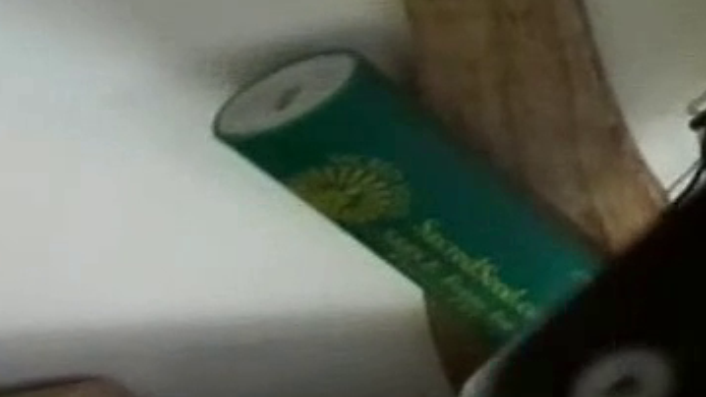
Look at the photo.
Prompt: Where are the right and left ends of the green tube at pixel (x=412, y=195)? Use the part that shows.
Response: (x=557, y=317) and (x=262, y=69)

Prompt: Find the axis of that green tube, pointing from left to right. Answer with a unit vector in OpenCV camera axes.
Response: (0.62, 0.56, 0.54)

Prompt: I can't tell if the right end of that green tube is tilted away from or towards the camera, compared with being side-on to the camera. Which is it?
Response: Away

